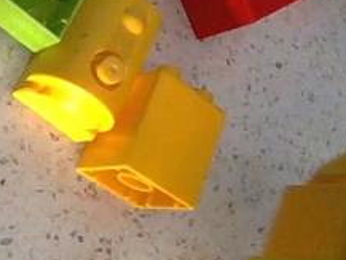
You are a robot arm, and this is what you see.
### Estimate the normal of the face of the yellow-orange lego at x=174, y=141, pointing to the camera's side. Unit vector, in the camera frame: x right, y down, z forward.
x=0.64, y=-0.09, z=-0.76

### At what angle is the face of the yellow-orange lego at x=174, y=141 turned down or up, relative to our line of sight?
6 degrees up

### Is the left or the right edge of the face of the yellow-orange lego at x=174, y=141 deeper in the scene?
the right edge

